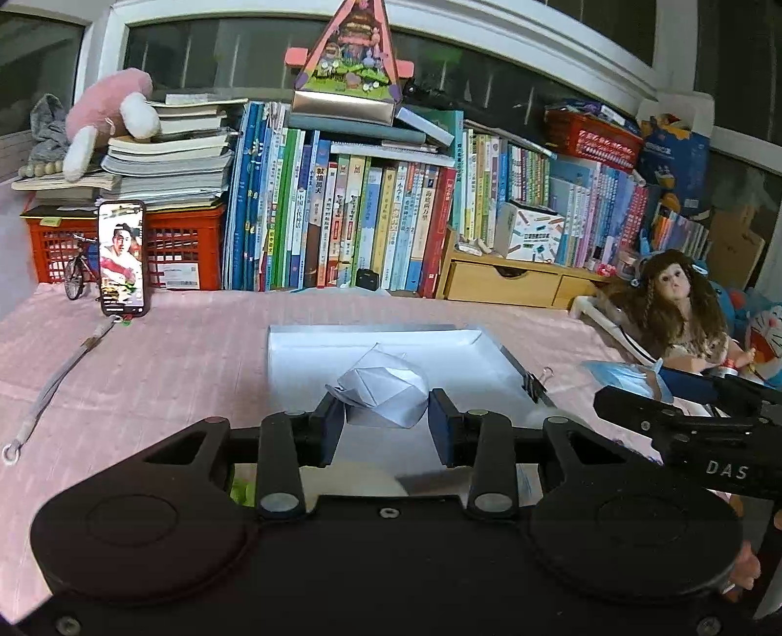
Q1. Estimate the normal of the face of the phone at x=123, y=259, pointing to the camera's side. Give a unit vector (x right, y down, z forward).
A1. x=0.34, y=0.28, z=-0.90

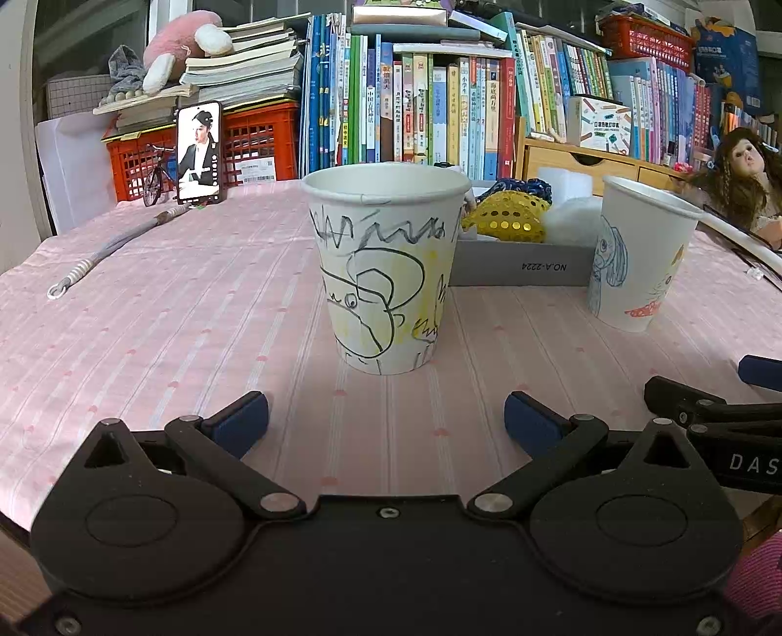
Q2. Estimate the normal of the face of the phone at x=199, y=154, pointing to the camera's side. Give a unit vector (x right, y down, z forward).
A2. x=0.09, y=0.32, z=-0.94

